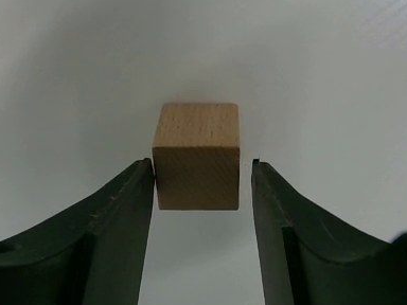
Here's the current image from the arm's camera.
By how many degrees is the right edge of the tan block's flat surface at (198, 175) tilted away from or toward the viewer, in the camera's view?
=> toward by 4 degrees
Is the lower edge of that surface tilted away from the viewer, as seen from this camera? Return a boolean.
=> true
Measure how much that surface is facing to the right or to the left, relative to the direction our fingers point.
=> left by 2 degrees
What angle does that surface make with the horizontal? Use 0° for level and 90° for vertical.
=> 1 degree
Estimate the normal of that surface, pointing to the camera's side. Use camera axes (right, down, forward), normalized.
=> x=-0.05, y=0.57, z=-0.82
